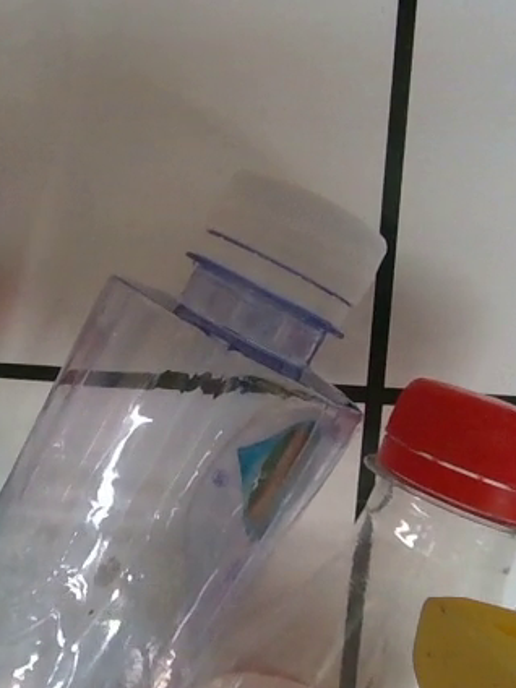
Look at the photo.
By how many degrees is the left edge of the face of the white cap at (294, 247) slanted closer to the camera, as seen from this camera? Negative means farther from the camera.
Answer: 0
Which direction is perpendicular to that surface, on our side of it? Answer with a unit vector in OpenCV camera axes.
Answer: (-0.05, 0.04, -1.00)
